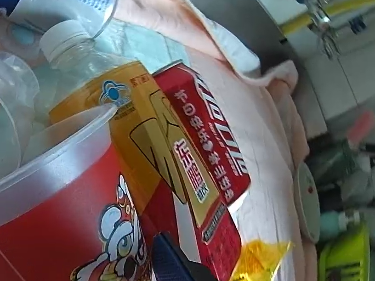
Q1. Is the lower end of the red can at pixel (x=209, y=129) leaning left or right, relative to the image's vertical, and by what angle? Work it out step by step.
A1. Ends: lower (x=241, y=200); upper (x=170, y=62)
Result: 27° right

